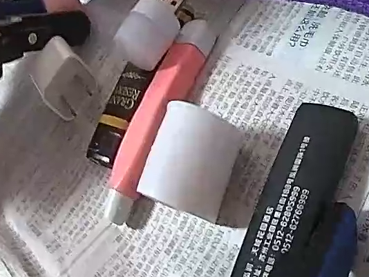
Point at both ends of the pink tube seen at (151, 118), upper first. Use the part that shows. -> (206, 21) and (107, 219)
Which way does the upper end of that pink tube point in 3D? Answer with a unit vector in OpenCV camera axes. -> [0.45, -0.87, 0.18]
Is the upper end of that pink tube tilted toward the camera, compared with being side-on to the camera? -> no
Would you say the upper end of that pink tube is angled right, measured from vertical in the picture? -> yes
